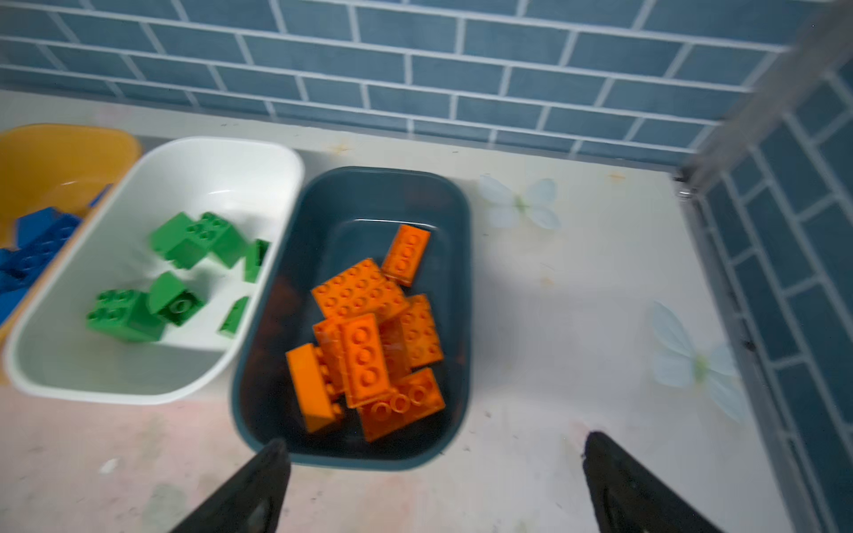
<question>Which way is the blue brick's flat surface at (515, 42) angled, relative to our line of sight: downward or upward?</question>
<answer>Downward.</answer>
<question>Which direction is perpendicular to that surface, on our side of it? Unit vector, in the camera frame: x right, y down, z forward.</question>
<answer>(-0.14, 0.85, -0.51)</answer>
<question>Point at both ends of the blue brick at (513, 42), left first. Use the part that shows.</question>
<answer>(464, 36) and (563, 48)</answer>
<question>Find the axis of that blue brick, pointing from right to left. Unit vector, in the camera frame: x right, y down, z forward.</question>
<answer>(-0.99, -0.14, 0.05)</answer>
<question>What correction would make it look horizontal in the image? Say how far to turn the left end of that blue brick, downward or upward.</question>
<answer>Turn it 7 deg downward.</answer>
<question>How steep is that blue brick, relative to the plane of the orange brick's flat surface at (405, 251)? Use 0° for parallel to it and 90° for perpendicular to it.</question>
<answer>1 deg.</answer>
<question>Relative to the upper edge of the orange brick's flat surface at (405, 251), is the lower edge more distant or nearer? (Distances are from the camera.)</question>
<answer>Nearer.</answer>
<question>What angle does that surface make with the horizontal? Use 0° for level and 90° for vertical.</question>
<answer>4 deg.</answer>
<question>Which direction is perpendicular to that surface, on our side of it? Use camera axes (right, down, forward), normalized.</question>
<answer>(-0.01, -0.47, -0.88)</answer>
